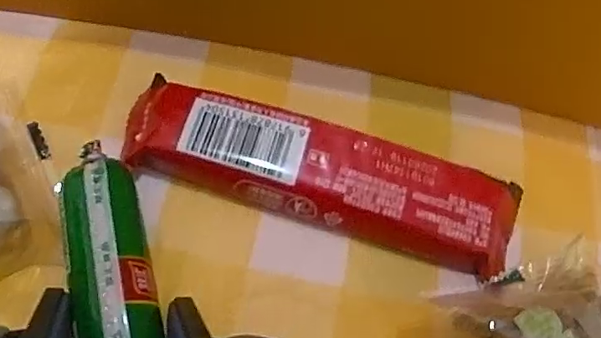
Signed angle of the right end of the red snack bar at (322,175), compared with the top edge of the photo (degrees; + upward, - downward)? -18
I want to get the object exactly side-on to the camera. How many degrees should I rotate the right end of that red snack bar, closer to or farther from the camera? Turn it 3 degrees closer to the camera.
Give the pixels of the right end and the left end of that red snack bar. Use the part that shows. (512,238) and (129,115)
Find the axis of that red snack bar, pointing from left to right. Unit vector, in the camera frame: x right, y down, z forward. (0.95, 0.30, 0.01)
